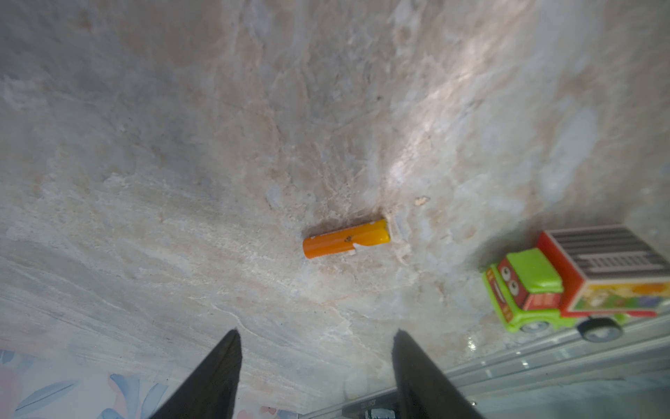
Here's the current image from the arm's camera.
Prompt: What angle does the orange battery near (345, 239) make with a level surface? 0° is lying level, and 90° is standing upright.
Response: 0°

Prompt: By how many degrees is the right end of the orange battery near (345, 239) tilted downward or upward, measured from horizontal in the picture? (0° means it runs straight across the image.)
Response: 14° up

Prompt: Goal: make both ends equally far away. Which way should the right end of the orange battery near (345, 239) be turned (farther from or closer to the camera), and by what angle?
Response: turn it 19° farther from the camera

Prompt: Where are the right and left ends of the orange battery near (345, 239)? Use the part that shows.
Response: (387, 229) and (303, 250)

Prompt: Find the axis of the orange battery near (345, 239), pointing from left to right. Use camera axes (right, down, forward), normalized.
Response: [0.91, -0.26, -0.33]

